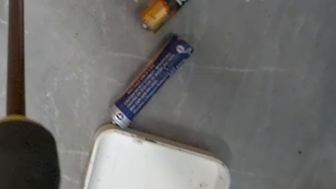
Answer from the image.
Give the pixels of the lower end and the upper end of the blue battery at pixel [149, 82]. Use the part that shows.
[114, 124] and [184, 39]

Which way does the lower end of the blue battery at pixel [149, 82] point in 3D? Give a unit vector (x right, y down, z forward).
x=-0.66, y=0.75, z=-0.01

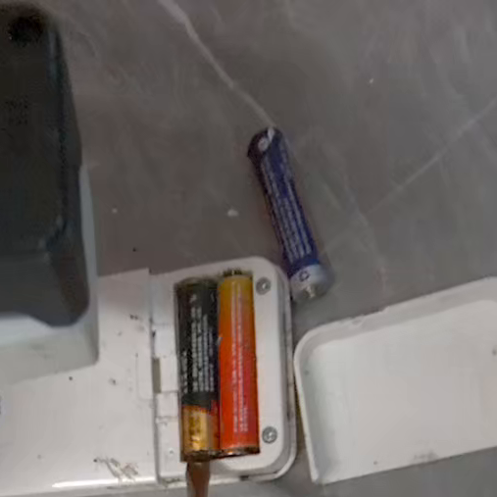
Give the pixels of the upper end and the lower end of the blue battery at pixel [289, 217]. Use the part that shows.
[260, 131] and [315, 297]

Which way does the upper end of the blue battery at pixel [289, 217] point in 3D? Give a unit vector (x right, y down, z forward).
x=-0.33, y=-0.84, z=0.43

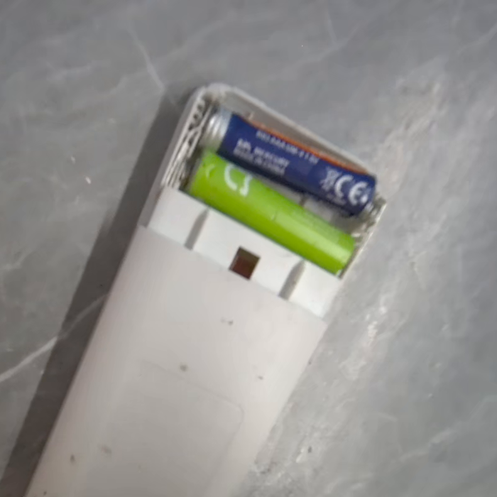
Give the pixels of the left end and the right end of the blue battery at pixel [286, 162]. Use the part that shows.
[205, 127] and [372, 199]

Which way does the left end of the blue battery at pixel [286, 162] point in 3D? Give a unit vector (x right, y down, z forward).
x=-0.90, y=-0.37, z=-0.22

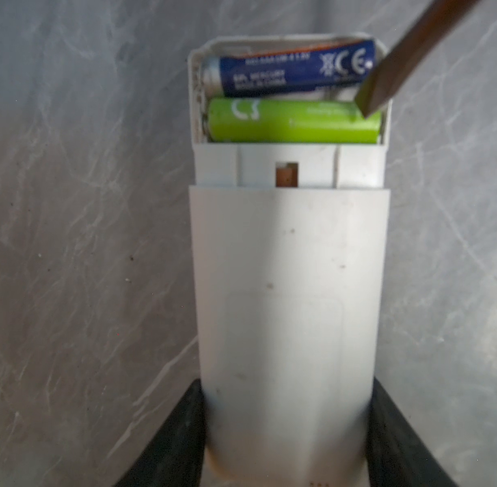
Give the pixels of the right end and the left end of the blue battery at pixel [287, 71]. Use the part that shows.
[375, 62] and [202, 80]

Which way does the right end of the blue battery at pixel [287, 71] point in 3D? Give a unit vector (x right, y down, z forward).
x=0.97, y=-0.04, z=-0.24

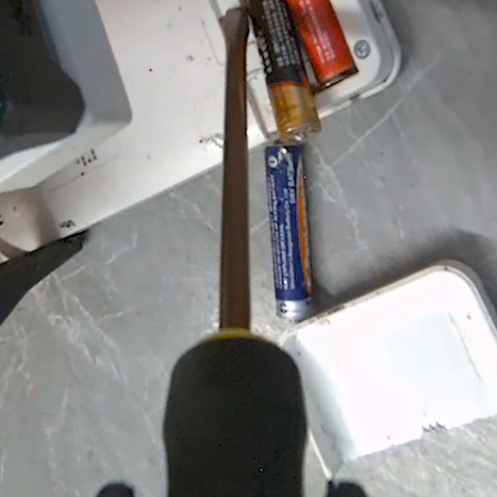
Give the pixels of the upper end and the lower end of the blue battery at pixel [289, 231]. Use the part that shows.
[284, 146] and [294, 319]

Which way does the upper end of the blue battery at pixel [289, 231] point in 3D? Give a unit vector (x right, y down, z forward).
x=-0.06, y=-0.99, z=-0.13

